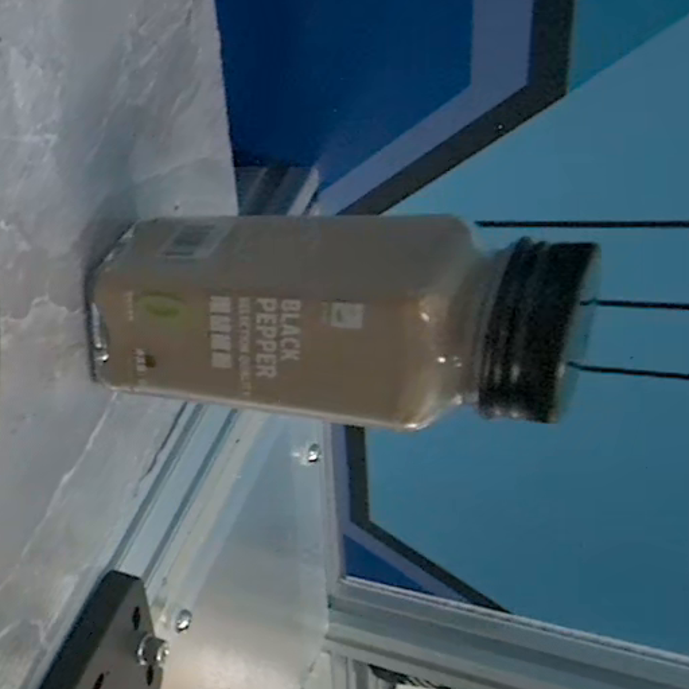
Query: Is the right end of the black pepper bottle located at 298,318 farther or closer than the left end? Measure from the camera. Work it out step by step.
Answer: Ends: right 574,342; left 85,299
Axis, left to right (right, down, forward): [0.97, 0.16, -0.16]
Result: closer
